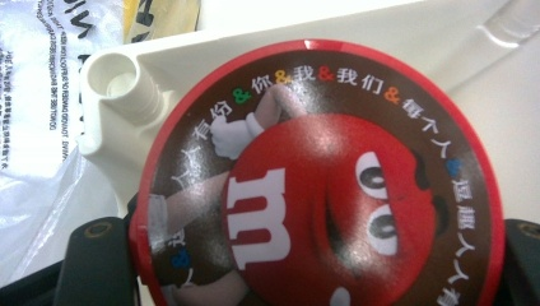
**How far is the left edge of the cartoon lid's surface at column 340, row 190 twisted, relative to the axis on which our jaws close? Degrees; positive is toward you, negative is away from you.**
-1

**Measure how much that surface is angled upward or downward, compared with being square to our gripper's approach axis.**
24 degrees up

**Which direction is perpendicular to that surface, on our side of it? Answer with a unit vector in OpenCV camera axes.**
[-0.01, -0.11, -0.99]

